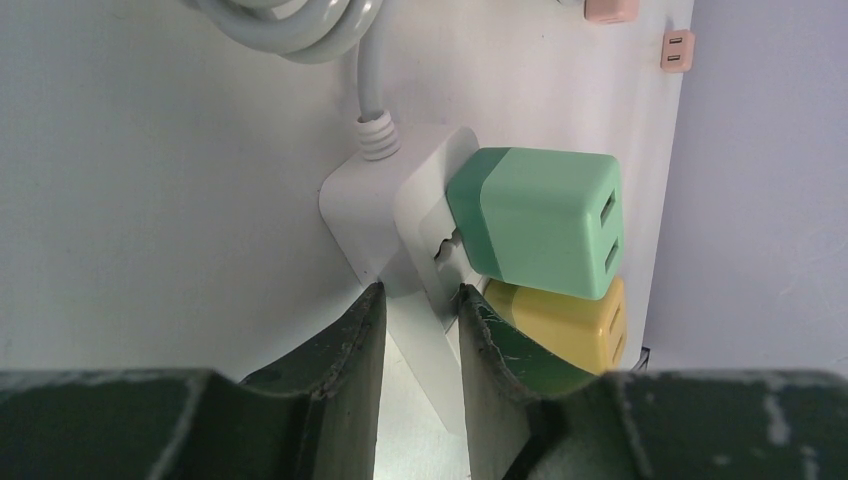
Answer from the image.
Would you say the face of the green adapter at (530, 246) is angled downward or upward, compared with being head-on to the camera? Down
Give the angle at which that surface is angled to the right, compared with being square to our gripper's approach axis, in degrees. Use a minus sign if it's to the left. -31
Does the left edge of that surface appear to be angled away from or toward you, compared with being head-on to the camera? Away
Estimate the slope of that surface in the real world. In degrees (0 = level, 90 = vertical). 88°
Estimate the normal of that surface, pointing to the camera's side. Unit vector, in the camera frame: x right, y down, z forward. [-0.51, 0.64, -0.58]
